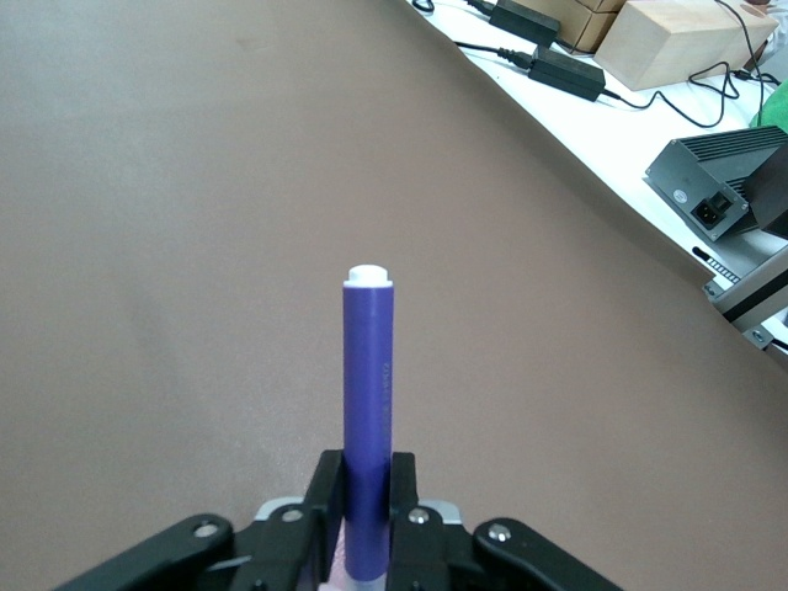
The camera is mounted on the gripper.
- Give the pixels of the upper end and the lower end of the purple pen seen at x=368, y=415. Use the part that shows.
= x=370, y=265 and x=366, y=588
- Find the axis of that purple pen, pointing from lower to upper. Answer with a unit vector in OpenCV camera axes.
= [0.02, -1.00, -0.08]
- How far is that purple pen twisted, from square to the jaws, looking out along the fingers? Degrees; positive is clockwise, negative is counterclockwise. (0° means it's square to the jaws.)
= 2
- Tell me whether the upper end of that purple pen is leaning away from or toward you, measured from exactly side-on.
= toward
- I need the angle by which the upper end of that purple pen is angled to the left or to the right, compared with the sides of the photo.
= 1° right
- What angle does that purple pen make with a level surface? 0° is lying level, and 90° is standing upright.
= 41°
